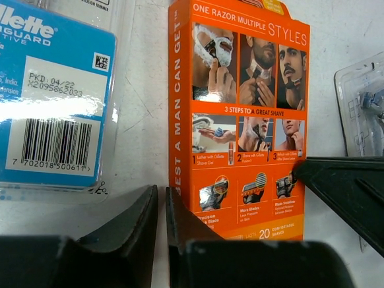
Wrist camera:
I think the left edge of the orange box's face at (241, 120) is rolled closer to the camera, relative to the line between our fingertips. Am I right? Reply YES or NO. YES
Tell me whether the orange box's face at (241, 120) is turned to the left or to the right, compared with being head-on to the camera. Right.
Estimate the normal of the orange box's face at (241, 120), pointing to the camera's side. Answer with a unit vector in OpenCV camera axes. [0.54, 0.01, -0.84]
